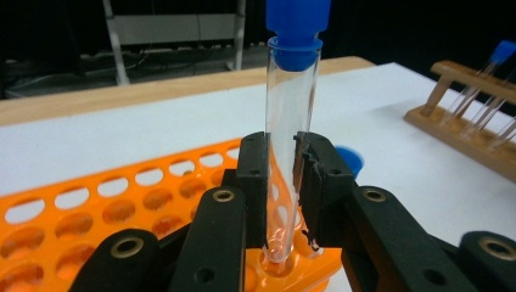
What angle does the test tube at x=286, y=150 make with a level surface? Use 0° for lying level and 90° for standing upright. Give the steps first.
Ends: lower x=277, y=262; upper x=294, y=39
Axis, upper to lower (right, down, forward): (0.00, 0.79, 0.61)
Up: (0.12, -0.77, -0.62)
Result: 83 degrees
